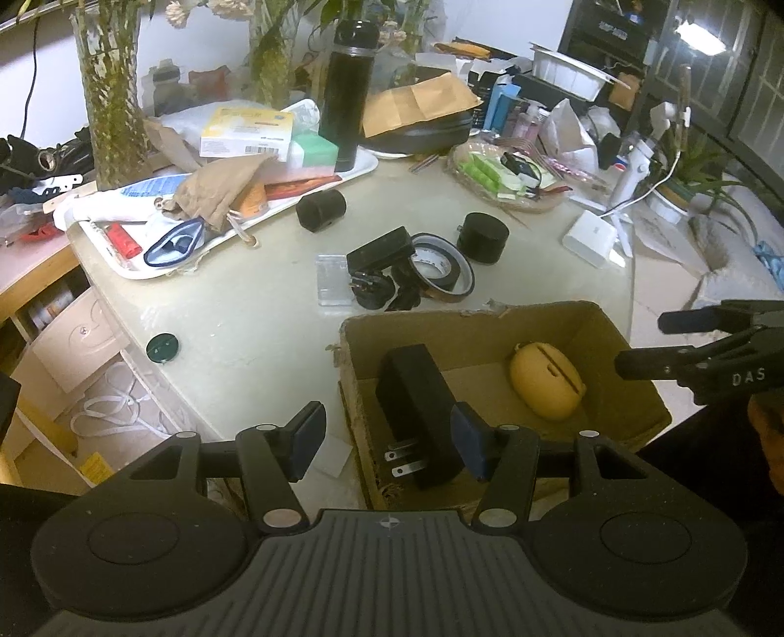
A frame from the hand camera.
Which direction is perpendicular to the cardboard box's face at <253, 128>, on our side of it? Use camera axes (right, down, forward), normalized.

(0.32, -0.57, -0.75)

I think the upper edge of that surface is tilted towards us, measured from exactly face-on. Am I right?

Nope

